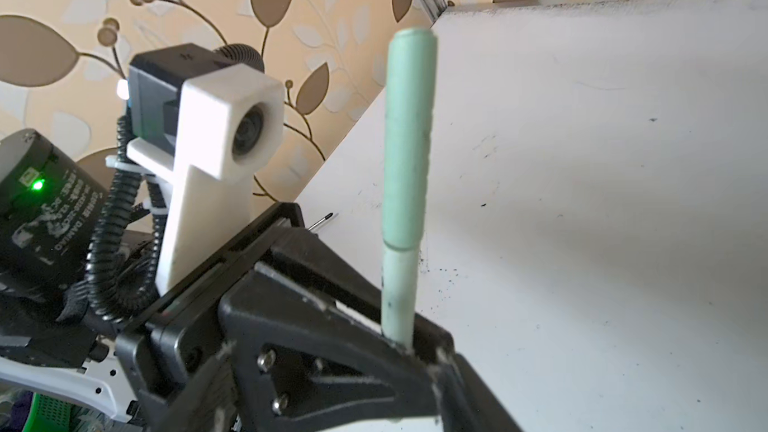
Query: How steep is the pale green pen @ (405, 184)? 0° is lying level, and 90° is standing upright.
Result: 51 deg
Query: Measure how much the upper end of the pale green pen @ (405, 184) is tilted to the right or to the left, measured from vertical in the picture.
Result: right by 3 deg
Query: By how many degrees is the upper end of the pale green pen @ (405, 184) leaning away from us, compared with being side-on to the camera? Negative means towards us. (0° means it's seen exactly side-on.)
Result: -33
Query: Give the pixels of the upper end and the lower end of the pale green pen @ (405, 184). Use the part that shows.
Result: (413, 28) and (396, 346)
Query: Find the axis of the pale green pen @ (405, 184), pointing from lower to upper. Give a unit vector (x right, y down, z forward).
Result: x=0.03, y=-0.84, z=-0.54
